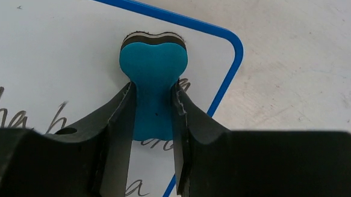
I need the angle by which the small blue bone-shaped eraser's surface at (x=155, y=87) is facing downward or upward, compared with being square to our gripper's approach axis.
Upward by 26 deg.

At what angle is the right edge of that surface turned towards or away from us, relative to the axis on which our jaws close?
Away from us by 2 deg.

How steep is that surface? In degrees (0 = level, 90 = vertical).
32 deg.

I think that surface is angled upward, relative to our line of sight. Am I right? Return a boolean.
False

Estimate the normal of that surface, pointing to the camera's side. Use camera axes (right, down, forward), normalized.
[0.08, 0.54, -0.84]

